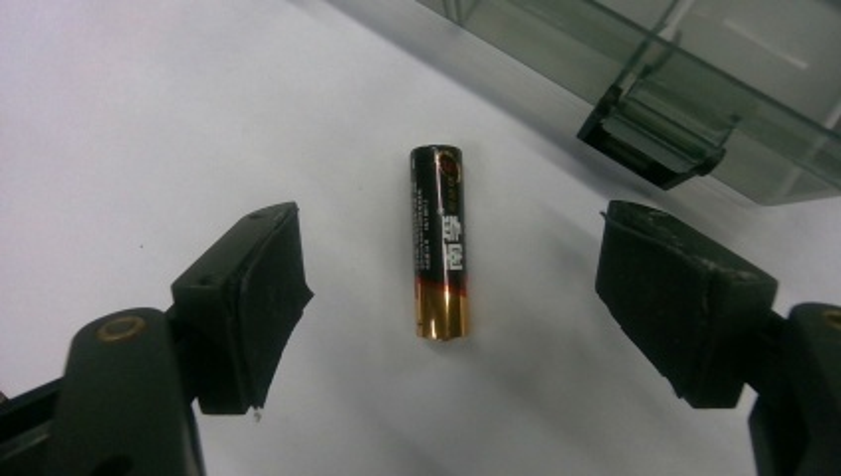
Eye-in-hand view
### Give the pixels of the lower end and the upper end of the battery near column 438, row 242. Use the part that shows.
column 442, row 340 and column 435, row 145

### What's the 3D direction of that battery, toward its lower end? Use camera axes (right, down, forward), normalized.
[0.04, 1.00, -0.03]

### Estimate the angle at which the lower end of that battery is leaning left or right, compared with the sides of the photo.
2 degrees right

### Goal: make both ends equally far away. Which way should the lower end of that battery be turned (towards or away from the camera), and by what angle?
Turn it 1 degree away from the camera

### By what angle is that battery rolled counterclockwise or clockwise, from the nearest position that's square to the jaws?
2 degrees counterclockwise

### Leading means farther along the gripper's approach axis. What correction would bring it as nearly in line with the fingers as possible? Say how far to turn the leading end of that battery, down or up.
Turn it 71 degrees down

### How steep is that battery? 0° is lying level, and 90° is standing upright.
1 degree

